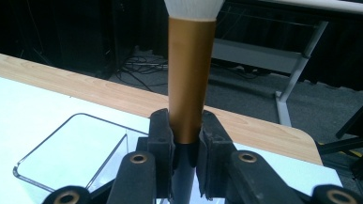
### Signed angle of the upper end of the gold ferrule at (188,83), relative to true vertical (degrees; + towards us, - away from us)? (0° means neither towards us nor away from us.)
-6

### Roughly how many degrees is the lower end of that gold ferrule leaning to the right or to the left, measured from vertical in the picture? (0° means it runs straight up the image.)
Left by 4 deg

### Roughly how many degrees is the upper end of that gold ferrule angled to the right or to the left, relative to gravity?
Left by 6 deg

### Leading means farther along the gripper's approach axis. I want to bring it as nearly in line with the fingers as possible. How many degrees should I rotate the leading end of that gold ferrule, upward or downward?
Turn it up by 75 deg

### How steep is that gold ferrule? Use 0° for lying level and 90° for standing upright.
81 deg

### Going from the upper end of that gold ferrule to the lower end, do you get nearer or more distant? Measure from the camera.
More distant

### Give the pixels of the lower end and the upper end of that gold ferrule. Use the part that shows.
(184,143) and (193,17)

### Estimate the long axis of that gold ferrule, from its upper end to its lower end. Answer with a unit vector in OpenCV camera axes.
x=-0.05, y=0.88, z=0.48

